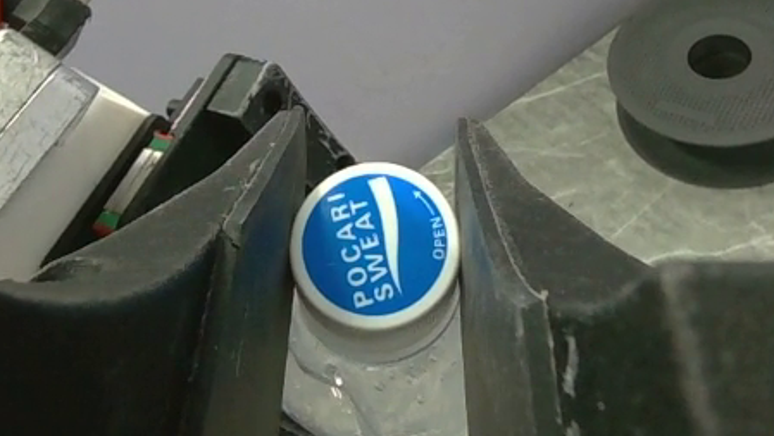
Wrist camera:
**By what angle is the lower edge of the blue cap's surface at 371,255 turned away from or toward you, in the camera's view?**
Toward me by 14°.

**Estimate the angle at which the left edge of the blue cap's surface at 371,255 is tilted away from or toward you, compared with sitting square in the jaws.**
Away from me by 1°.

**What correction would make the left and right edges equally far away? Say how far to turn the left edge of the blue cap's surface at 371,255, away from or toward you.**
Turn it toward me by 4°.

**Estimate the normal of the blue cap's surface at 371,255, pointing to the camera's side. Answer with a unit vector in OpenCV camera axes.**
[-0.05, -0.28, -0.96]

